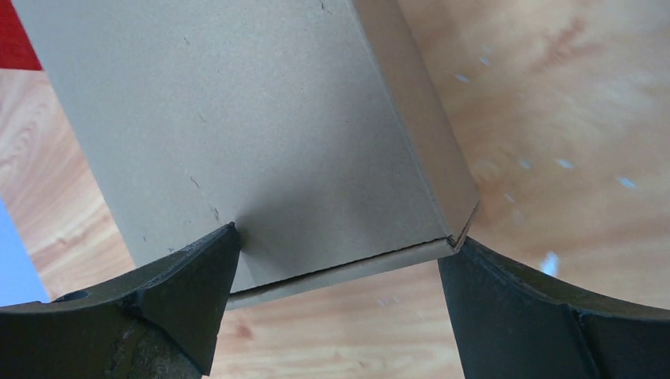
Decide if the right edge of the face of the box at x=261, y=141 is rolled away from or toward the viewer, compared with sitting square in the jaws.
Toward.
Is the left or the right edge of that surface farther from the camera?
Left.
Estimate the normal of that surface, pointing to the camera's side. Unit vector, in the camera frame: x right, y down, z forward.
x=-0.45, y=0.18, z=-0.87
